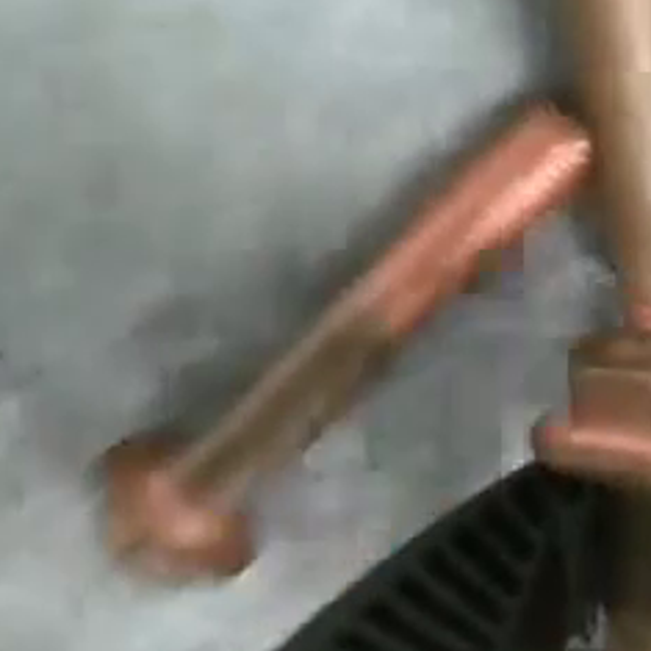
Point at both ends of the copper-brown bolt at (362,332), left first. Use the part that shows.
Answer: (126,563) and (575,123)
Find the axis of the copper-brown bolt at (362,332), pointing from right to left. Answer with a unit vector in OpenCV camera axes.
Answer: x=-0.62, y=0.64, z=0.45
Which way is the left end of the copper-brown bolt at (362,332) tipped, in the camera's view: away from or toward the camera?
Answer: away from the camera
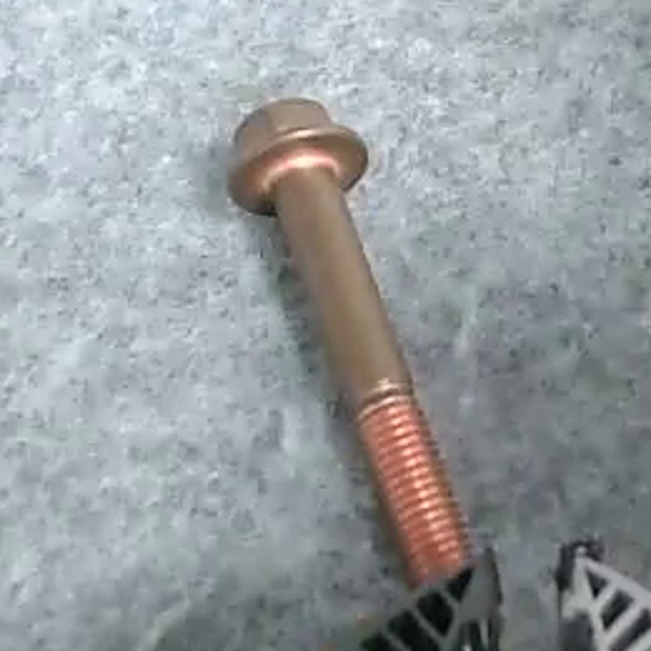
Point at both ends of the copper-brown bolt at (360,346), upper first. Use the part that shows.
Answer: (271,103) and (444,575)
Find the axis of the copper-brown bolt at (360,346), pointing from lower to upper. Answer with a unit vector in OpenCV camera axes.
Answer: x=-0.30, y=-0.85, z=0.43
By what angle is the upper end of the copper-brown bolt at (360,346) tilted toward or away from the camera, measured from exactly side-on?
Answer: away from the camera by 25°
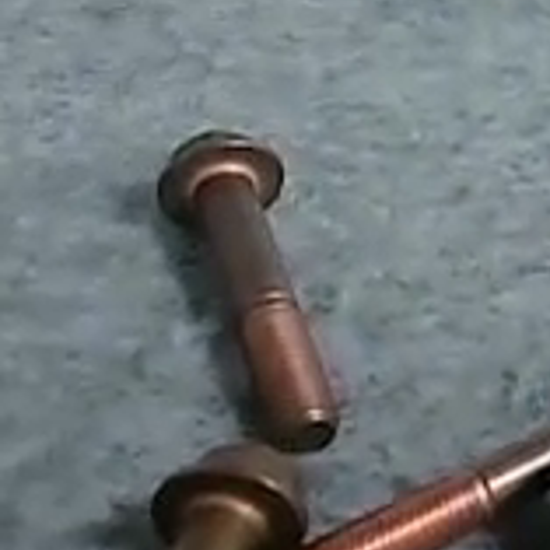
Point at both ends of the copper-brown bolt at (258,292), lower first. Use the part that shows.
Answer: (313,451) and (204,133)
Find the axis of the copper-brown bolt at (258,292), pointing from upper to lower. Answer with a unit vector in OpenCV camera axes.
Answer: x=0.22, y=0.62, z=-0.76
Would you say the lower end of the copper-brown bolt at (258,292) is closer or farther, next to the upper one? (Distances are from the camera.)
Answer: closer
